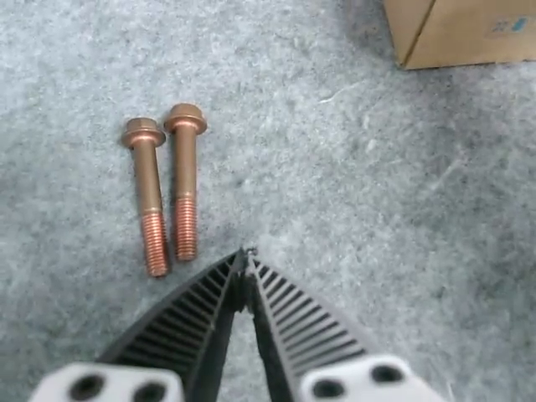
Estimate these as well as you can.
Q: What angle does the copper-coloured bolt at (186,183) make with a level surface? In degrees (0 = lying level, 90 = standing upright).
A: 5 deg
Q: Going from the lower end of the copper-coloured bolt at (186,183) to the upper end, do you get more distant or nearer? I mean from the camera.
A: more distant
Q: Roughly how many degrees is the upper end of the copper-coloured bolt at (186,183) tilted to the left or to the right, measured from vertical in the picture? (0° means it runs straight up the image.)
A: 0 deg
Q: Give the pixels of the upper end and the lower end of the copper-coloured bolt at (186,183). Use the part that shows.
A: (186,104) and (186,260)
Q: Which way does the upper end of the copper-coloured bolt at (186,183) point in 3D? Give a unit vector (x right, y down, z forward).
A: [-0.06, -0.96, 0.28]
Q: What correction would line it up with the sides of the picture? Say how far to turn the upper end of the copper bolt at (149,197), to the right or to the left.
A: turn it 6 deg right
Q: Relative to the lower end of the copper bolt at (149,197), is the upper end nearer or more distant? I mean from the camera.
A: more distant
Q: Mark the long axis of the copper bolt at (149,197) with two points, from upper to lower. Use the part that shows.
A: (140,117) and (158,276)
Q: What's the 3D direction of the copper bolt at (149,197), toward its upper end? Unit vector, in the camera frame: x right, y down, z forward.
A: [-0.20, -0.94, 0.29]
